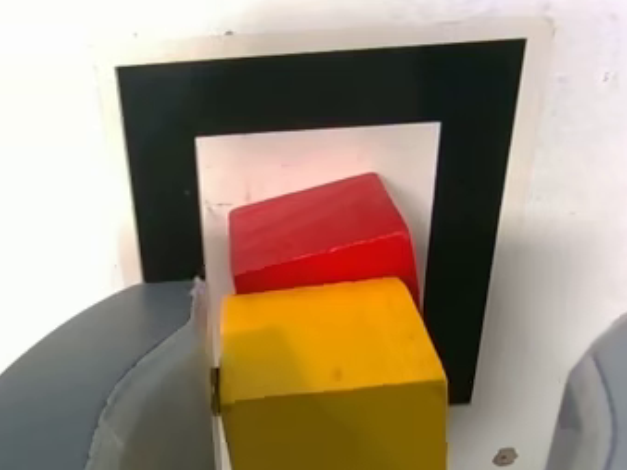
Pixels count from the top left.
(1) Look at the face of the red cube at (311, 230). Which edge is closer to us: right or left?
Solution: Right
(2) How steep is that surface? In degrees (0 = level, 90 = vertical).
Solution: 87°
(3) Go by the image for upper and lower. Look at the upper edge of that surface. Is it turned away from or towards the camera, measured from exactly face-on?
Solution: Away
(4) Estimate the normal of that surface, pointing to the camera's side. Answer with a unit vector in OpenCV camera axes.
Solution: [-0.21, -0.87, -0.46]
